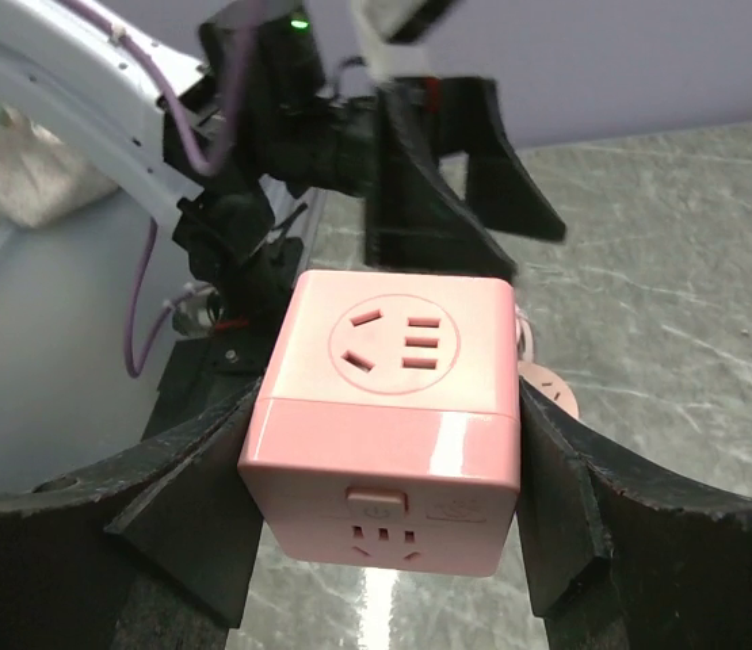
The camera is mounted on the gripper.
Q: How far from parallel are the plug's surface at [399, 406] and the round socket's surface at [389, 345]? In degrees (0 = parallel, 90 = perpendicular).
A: 0 deg.
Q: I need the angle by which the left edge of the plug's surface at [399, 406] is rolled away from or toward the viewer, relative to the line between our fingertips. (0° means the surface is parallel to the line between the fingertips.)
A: Away from the viewer by 2 deg.
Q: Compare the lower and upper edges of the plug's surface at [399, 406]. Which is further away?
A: The upper edge.
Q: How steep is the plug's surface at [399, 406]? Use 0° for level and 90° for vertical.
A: 8 deg.
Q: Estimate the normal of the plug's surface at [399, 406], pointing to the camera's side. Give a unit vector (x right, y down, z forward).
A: x=-0.09, y=-0.65, z=-0.75
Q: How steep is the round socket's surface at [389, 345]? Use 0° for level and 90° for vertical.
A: 8 deg.
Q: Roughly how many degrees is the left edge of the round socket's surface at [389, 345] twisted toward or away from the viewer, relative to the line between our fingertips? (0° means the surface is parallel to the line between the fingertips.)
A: Away from the viewer by 2 deg.
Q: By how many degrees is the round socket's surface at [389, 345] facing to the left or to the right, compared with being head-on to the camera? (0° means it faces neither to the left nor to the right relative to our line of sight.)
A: To the left by 5 deg.
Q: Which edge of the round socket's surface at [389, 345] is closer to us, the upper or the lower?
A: The lower edge.
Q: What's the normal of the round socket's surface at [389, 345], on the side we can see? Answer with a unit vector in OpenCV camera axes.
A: x=-0.09, y=-0.65, z=-0.75
